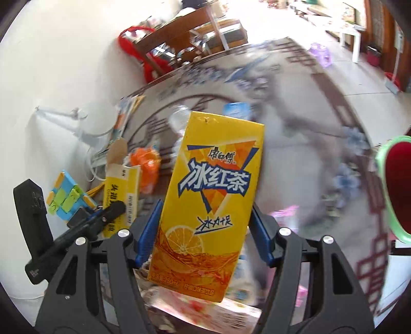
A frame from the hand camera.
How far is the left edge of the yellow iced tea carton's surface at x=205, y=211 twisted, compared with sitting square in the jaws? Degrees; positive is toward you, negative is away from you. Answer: -7
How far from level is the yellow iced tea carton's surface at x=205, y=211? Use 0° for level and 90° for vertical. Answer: 22 deg
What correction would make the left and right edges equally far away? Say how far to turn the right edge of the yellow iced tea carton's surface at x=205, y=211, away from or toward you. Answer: Turn it away from me by 6 deg
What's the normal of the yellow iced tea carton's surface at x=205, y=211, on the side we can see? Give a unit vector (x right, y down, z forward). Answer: [-0.10, -0.22, -0.97]
